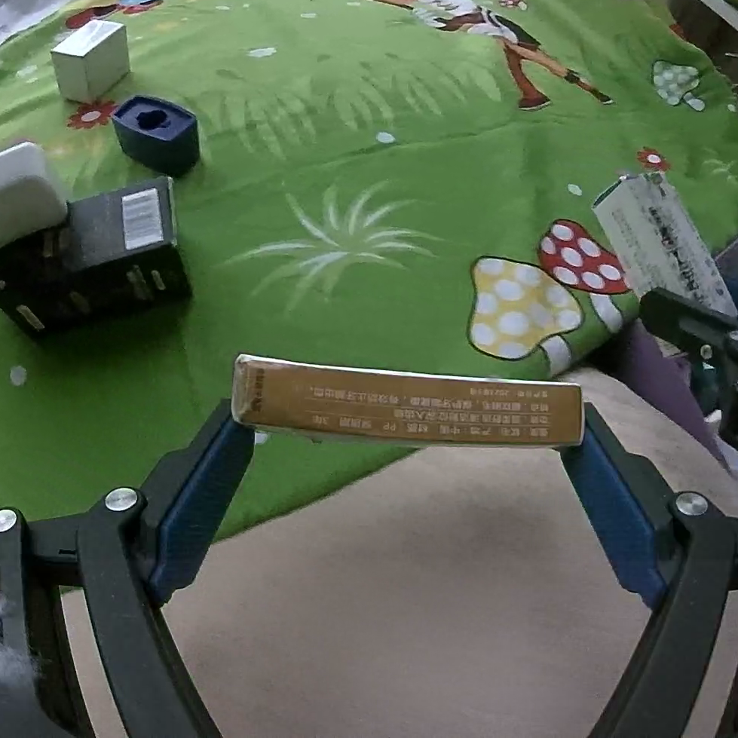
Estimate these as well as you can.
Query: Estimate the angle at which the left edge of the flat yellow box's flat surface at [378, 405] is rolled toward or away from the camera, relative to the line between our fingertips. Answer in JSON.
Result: {"direction": "toward", "degrees": 7}
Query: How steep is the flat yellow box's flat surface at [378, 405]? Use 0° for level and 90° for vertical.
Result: 13°
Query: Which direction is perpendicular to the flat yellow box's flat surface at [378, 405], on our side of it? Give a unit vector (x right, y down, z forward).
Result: [0.07, -0.16, -0.98]
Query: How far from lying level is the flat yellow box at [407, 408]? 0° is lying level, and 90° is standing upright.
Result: 2°
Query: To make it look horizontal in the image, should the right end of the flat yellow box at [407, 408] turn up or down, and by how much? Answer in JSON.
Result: {"turn": "up", "degrees": 5}
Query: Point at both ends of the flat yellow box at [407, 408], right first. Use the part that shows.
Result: [584, 418] and [231, 385]
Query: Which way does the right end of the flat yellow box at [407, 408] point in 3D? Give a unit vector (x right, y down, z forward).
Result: [0.99, 0.11, 0.05]
